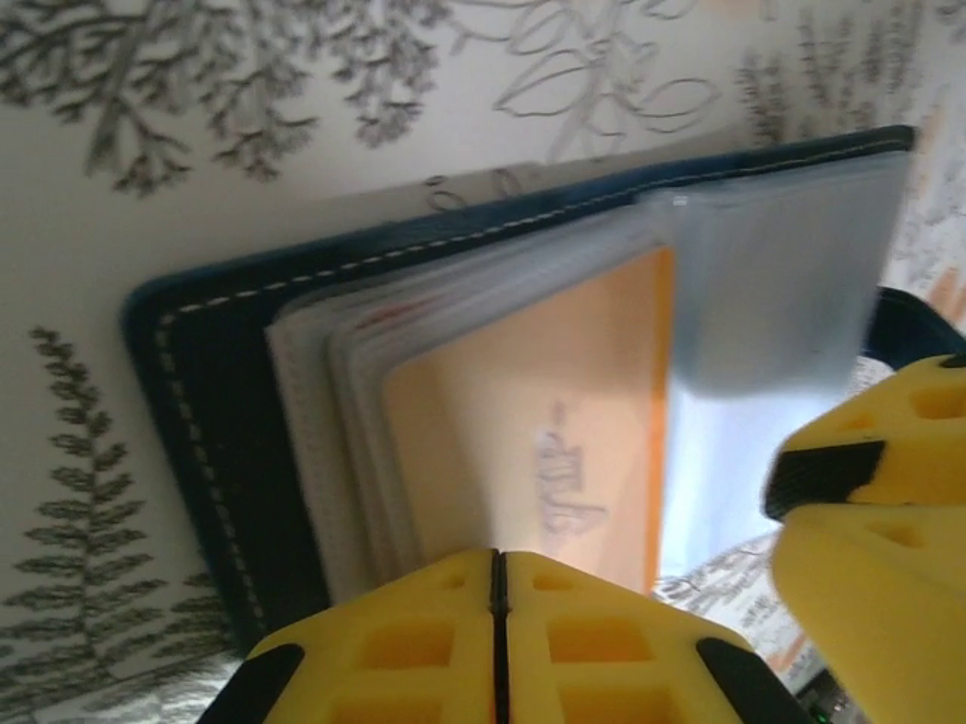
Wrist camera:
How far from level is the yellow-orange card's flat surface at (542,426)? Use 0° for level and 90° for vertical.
5°
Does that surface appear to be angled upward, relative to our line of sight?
no
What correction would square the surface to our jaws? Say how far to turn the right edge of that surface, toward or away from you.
turn it toward me by 35°
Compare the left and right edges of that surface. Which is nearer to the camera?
left
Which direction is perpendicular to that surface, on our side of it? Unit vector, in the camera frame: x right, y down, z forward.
(0.57, 0.32, -0.76)
